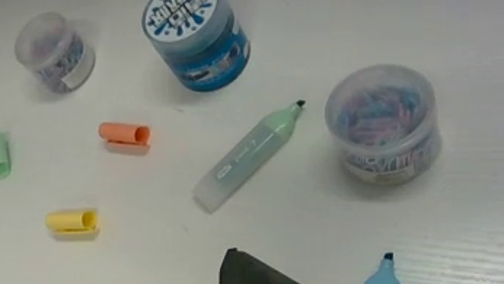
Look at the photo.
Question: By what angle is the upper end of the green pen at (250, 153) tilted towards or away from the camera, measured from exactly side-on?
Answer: Away from the camera by 5°.

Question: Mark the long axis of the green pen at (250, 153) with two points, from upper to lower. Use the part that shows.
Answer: (302, 100) and (200, 203)

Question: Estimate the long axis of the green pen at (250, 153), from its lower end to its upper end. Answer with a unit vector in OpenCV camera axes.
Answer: x=0.69, y=-0.72, z=0.09

